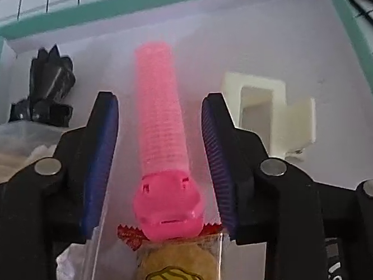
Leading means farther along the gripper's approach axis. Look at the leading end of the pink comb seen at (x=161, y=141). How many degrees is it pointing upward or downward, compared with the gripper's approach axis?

22° upward

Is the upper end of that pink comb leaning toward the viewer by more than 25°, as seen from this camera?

no

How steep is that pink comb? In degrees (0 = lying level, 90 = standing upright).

12°

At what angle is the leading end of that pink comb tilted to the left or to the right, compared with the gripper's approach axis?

4° to the left

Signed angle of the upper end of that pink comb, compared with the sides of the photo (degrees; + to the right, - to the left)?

-6

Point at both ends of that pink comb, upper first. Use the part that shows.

(x=152, y=42) and (x=171, y=240)

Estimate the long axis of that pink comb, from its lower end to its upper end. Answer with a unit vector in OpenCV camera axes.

(-0.13, -0.85, 0.51)

